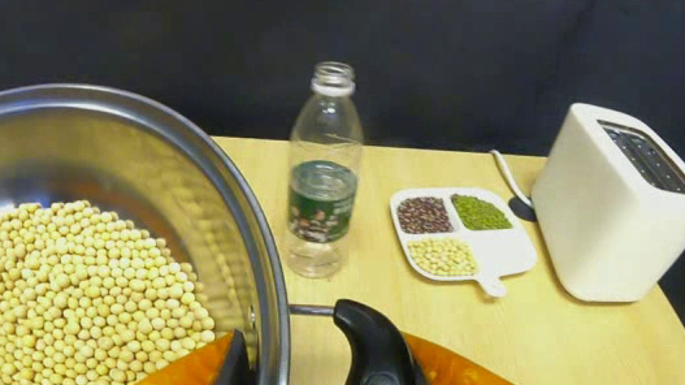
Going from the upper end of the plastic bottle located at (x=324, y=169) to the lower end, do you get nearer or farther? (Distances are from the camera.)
farther
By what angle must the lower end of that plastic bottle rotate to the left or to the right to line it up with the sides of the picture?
turn it 5 degrees right
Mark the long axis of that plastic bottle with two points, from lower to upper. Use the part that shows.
(x=314, y=277) and (x=334, y=62)
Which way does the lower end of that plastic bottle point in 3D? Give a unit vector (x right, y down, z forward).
x=-0.09, y=0.87, z=0.48
